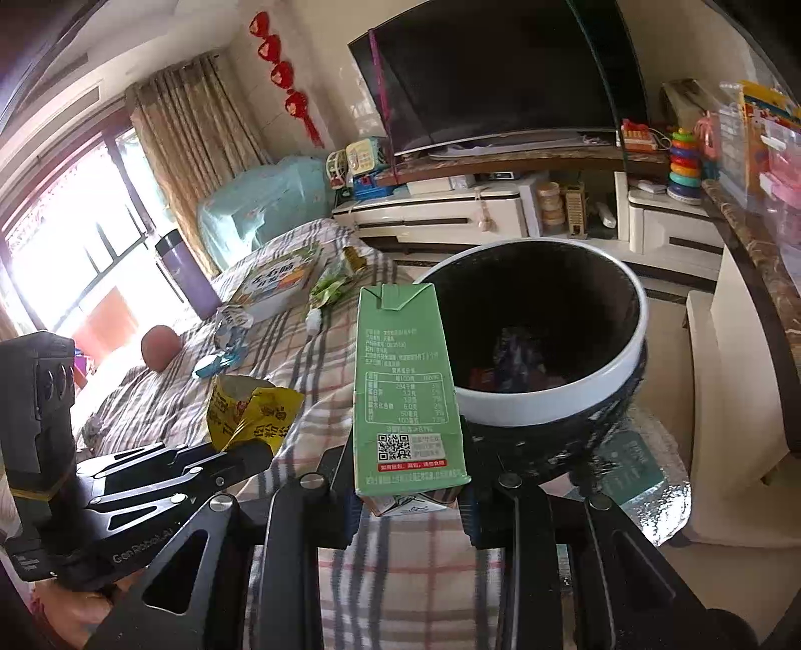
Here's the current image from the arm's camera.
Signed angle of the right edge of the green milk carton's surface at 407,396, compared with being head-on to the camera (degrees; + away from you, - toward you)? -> 4
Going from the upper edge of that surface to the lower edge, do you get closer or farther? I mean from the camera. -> Closer
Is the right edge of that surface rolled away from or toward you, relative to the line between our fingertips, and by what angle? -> Away from me by 3°
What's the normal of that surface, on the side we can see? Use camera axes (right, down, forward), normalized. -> (0.04, -0.66, -0.75)
